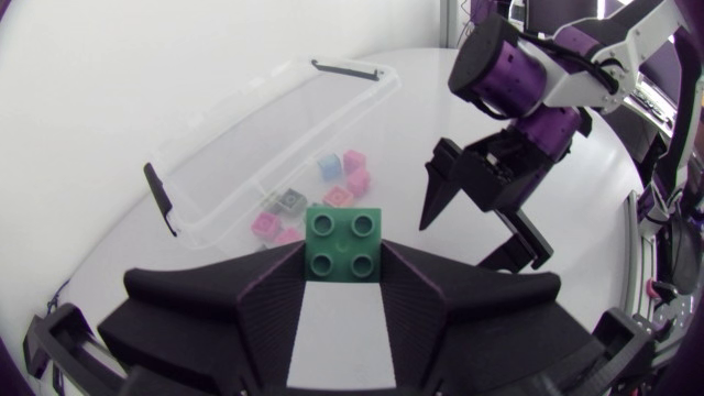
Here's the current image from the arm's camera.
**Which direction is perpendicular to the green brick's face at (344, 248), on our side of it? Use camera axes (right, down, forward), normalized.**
(0.02, -0.11, -0.99)

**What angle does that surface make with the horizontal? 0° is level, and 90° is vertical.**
33°

